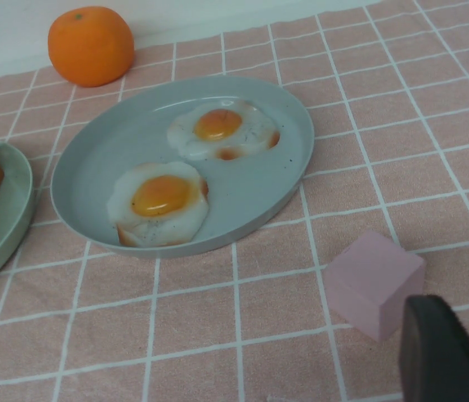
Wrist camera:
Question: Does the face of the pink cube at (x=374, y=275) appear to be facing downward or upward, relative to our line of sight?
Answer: Up.

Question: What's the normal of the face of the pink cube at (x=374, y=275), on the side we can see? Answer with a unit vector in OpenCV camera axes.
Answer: (-0.24, -0.68, -0.70)

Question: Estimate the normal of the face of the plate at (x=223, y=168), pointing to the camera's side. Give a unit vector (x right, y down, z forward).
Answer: (-0.19, -0.68, -0.71)

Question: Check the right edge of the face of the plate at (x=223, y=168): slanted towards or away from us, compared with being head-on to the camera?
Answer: Towards.

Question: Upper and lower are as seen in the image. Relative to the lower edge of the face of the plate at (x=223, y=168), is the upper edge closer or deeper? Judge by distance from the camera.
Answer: Deeper.

